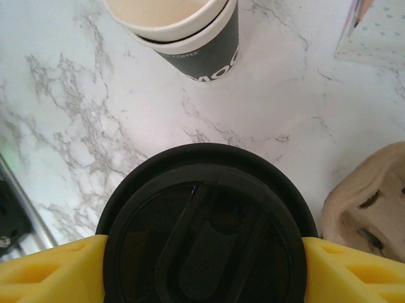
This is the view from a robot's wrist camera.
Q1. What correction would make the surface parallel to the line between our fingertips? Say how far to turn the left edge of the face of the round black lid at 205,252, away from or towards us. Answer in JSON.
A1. {"turn": "towards", "degrees": 4}

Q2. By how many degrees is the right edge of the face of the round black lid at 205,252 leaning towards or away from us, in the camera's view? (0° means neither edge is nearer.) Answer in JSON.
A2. {"direction": "towards", "degrees": 4}

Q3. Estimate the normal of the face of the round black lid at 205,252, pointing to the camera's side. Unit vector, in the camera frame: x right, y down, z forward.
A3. (-0.08, -0.03, -1.00)

